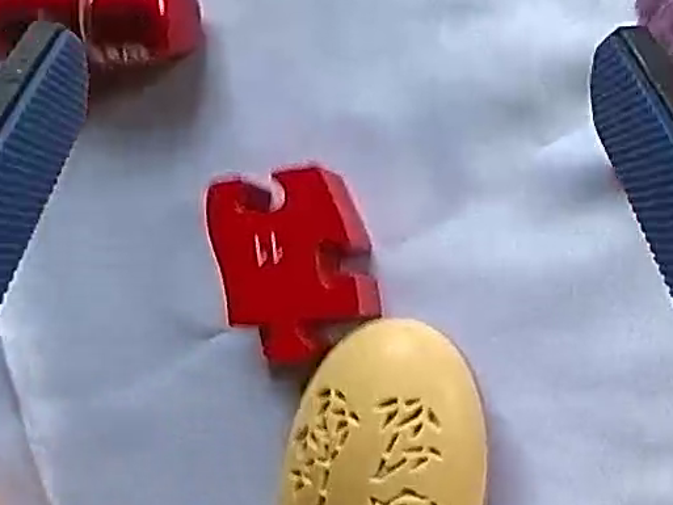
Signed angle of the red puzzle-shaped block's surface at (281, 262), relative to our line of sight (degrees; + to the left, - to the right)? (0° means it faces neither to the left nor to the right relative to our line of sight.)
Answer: 22
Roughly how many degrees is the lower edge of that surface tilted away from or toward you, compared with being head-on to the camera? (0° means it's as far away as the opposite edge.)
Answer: 5 degrees toward
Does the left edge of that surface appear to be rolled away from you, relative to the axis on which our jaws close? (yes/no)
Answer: Yes
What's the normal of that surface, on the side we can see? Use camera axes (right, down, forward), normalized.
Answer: x=-0.31, y=-0.09, z=-0.95
